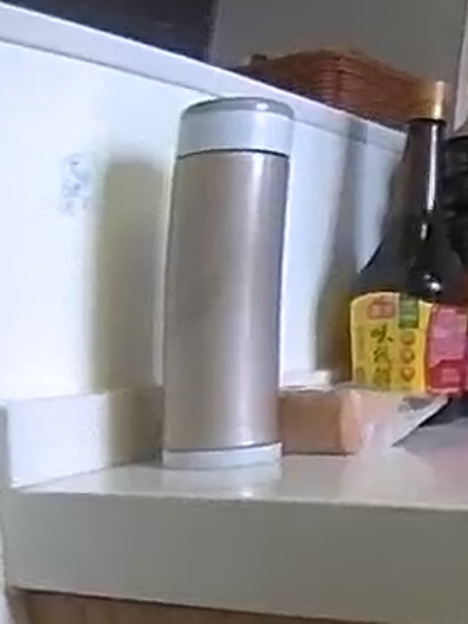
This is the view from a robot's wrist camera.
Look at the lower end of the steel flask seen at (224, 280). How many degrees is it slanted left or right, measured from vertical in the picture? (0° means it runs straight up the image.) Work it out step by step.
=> Ends: lower (225, 464); upper (237, 98)
Result: 2 degrees left
